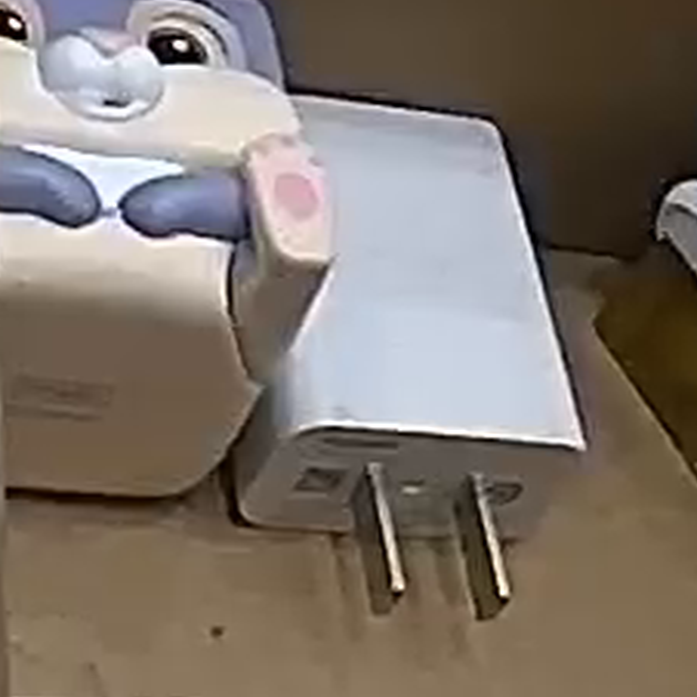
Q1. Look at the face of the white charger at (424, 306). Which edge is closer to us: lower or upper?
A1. lower

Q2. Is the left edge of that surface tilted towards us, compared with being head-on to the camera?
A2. yep

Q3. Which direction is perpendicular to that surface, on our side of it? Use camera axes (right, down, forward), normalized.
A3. (0.39, -0.52, -0.76)

